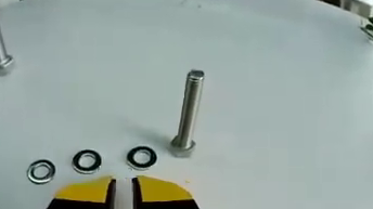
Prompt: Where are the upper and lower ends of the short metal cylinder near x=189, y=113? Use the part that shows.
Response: x=196, y=70 and x=179, y=156

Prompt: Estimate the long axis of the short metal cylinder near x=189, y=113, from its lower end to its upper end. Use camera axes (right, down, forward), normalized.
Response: (0.13, -0.77, -0.62)

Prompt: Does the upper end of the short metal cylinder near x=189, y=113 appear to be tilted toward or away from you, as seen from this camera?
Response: Toward.

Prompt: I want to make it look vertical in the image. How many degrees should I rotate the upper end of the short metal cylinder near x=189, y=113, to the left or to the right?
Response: Turn it 11 degrees left.

